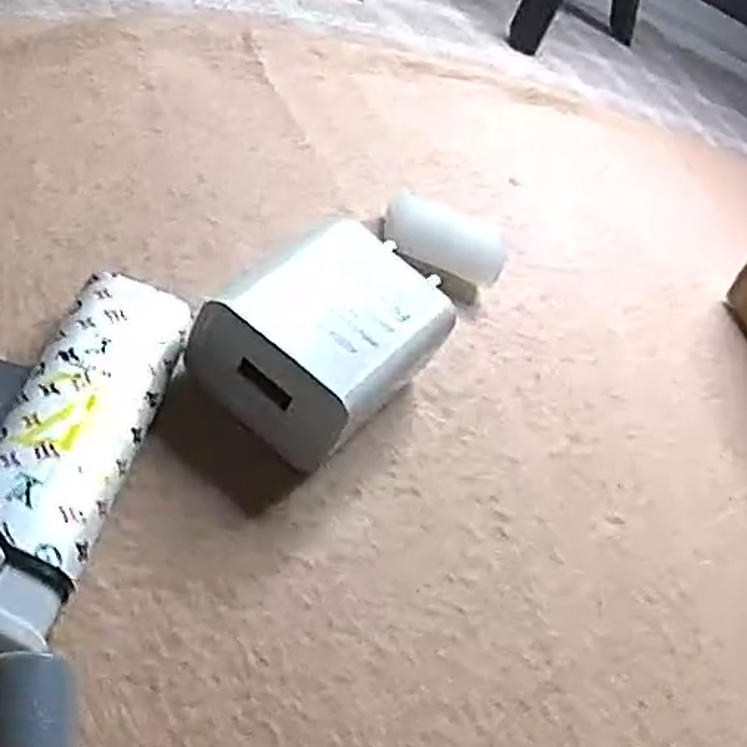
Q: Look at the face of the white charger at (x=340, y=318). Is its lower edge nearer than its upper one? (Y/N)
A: Y
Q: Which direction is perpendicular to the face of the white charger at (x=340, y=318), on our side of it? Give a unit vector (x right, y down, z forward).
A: [0.43, -0.61, -0.67]
